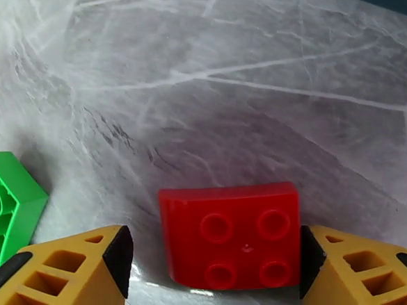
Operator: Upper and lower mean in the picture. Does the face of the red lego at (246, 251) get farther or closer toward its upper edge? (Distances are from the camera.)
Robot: closer
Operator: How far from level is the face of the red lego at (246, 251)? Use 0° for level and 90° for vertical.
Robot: 5°
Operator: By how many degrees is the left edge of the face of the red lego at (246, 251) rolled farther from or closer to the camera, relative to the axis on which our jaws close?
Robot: 6° farther from the camera
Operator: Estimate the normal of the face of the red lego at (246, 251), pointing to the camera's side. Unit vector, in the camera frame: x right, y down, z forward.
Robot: (-0.14, 0.13, -0.98)
